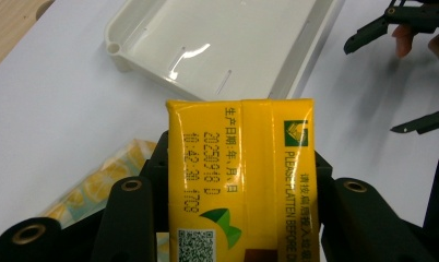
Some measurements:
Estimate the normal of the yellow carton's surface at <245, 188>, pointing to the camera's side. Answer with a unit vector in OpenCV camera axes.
[0.04, -0.07, -1.00]
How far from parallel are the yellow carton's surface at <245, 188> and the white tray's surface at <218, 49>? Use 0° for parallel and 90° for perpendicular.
12°
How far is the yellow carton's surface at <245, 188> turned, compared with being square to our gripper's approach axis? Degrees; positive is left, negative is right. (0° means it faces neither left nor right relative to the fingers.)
1
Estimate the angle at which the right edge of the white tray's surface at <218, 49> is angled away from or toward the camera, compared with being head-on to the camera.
Away from the camera by 5°
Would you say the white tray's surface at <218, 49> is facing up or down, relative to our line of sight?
Up
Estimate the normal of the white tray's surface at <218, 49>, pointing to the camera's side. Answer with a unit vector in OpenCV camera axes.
[0.08, -0.28, -0.96]
